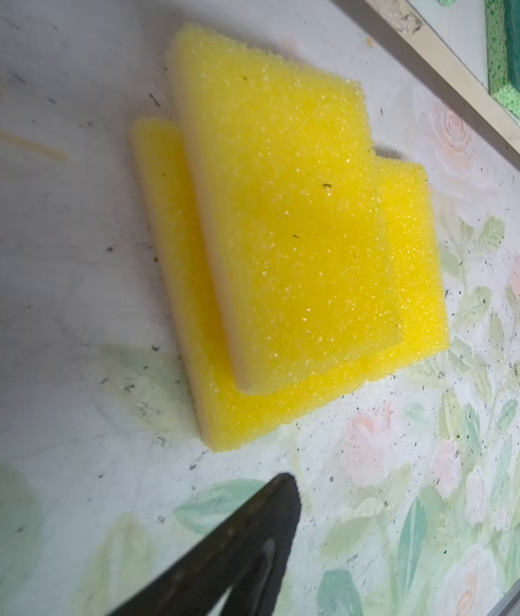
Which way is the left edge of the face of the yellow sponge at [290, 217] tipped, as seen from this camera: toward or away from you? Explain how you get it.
Normal (right, down, forward): (0.34, -0.03, -0.94)
Result: toward
